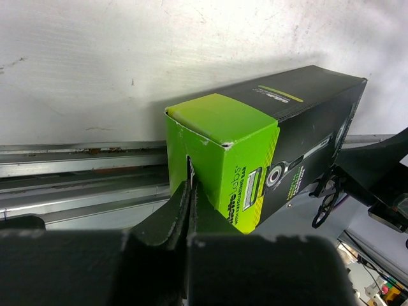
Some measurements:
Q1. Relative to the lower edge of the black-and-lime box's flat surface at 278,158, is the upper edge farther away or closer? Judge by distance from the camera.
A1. closer

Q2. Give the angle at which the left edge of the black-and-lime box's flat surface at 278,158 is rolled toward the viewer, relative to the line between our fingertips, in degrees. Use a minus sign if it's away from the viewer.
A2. 42

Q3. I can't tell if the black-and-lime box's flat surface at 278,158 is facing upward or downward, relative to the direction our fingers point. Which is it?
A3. upward

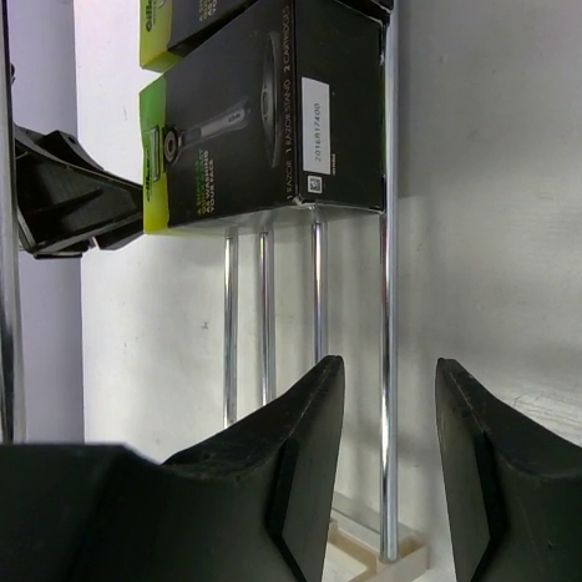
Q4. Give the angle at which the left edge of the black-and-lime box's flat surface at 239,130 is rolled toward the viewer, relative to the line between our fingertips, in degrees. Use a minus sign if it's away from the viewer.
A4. -44

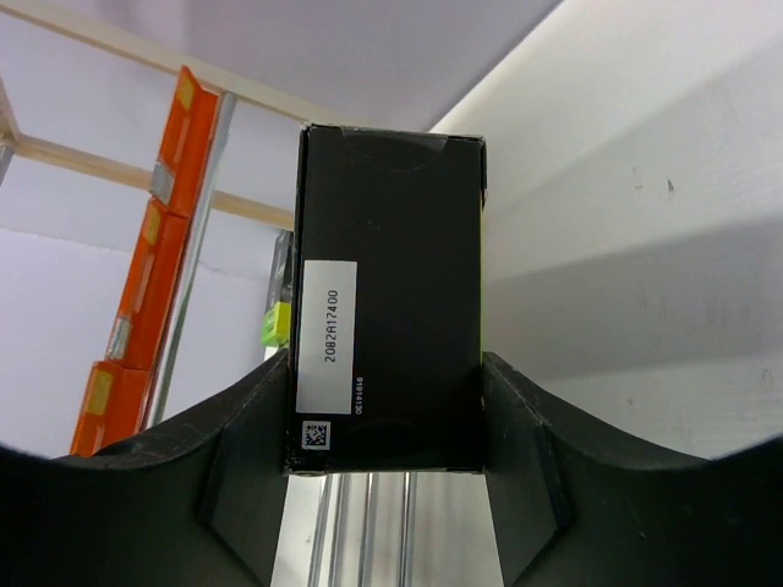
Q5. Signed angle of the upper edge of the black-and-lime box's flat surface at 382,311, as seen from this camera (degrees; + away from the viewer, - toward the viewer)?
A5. 6

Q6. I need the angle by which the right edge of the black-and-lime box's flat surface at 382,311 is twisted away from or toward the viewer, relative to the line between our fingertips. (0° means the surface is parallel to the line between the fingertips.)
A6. away from the viewer by 4°

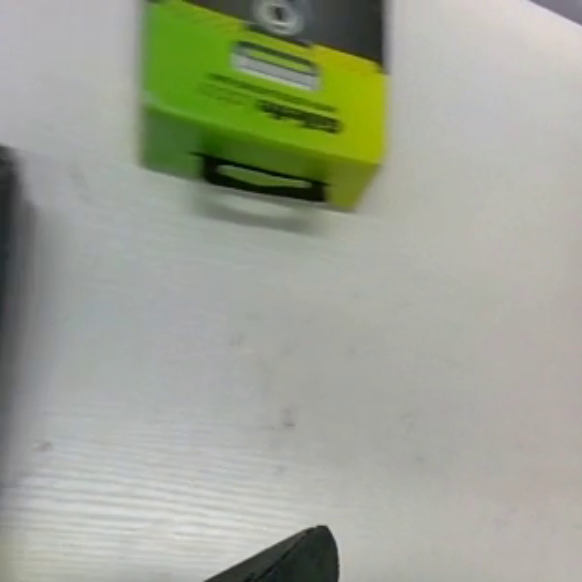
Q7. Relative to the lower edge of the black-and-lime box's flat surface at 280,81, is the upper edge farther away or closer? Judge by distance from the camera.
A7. farther away

